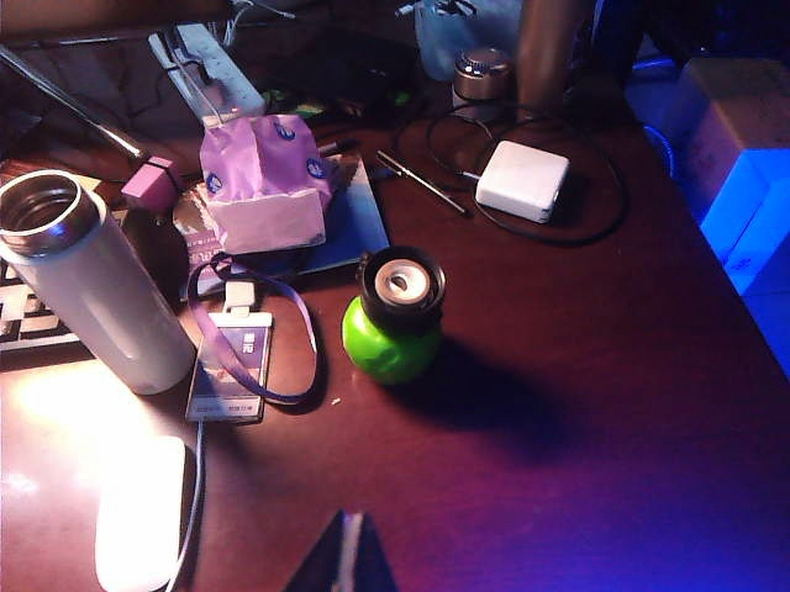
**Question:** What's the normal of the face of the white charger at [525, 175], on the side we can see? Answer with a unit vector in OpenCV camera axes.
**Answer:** (-0.04, -0.56, -0.82)

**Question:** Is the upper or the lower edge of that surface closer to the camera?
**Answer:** Lower.

